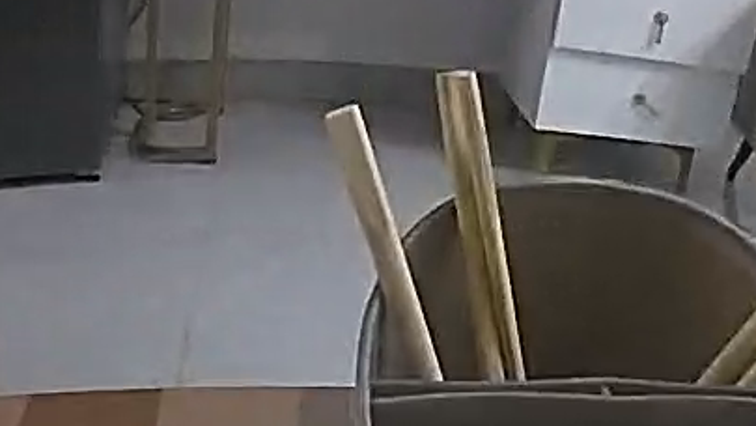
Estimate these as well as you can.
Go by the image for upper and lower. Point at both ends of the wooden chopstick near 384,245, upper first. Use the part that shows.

339,107 and 430,383

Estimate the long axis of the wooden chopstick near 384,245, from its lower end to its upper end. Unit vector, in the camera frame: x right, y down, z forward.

[-0.30, -0.92, -0.26]

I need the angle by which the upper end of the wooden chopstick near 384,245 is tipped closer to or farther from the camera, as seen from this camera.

closer to the camera by 17 degrees

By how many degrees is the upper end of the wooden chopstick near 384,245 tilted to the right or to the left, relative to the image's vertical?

to the left by 18 degrees

